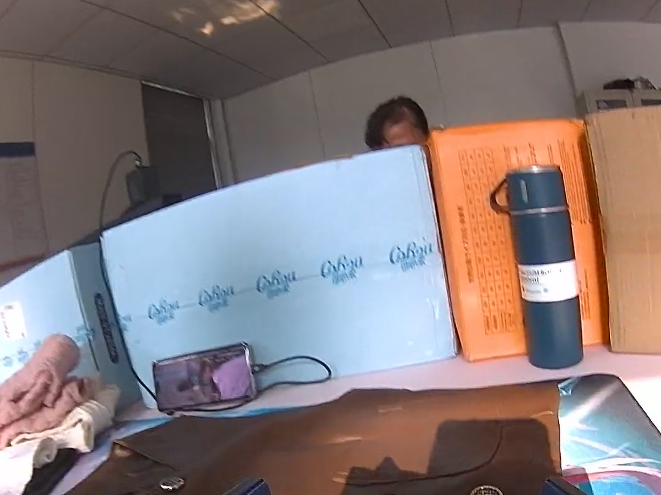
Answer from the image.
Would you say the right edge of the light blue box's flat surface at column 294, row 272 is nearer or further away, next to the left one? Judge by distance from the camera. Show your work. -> Normal (right, down, forward): [-0.16, 0.03, -0.99]
Result: Nearer
